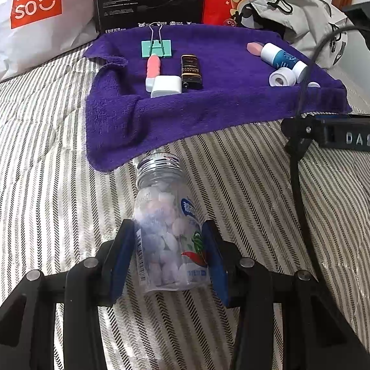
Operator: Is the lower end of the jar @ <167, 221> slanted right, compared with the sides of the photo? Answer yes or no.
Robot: yes
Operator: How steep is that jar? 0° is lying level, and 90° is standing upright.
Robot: 8 deg
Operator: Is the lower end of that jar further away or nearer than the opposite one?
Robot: nearer
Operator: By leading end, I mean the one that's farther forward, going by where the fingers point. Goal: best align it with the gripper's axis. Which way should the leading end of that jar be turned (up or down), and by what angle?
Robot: turn it 35 deg down
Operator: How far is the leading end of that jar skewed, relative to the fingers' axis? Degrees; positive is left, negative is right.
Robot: 9
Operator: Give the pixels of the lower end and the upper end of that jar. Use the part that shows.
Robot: <177, 291> and <157, 151>
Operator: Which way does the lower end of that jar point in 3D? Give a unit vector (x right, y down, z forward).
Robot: x=0.18, y=0.80, z=-0.58
